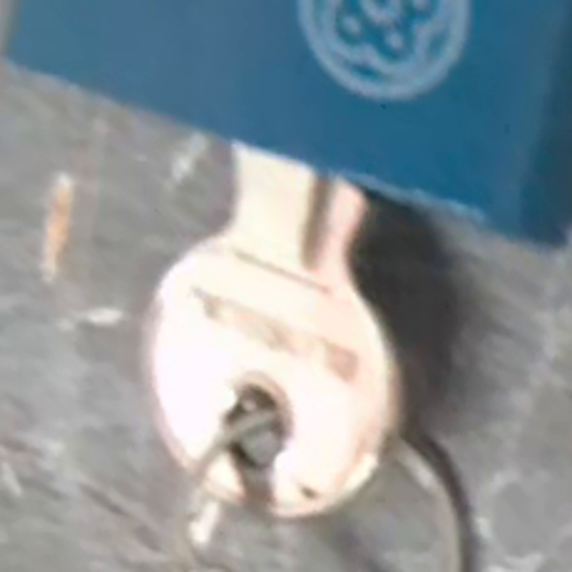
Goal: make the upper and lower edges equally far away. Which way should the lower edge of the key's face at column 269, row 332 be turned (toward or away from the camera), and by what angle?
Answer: Turn it away from the camera by 4°
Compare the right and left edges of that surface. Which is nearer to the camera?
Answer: The right edge
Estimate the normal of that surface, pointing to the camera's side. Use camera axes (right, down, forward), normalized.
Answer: [-0.57, -0.08, -0.82]
